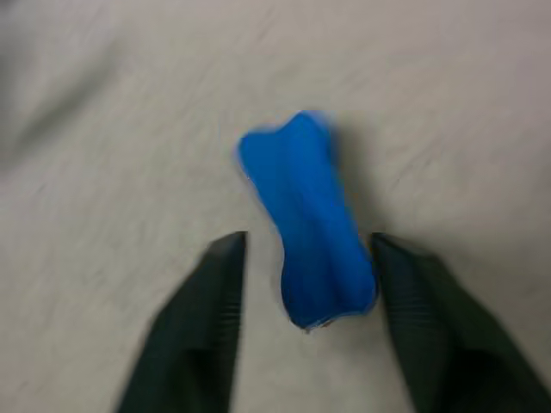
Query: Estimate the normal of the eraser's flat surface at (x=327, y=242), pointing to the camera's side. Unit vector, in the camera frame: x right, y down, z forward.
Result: x=-0.34, y=-0.35, z=-0.87
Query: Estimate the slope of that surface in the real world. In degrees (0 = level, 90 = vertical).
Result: 12°.
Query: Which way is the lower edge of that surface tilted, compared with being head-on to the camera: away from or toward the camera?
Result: Toward.
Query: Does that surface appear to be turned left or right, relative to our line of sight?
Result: Left.
